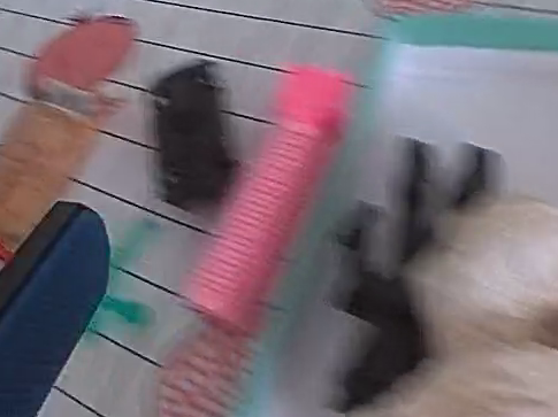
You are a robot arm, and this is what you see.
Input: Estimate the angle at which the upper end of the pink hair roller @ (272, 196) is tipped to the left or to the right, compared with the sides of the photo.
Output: right by 26°
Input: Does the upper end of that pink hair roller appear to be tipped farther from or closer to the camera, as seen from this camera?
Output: farther
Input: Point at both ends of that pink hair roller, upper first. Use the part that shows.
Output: (333, 70) and (211, 321)
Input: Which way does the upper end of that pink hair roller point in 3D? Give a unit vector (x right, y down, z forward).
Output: [0.41, -0.85, 0.33]
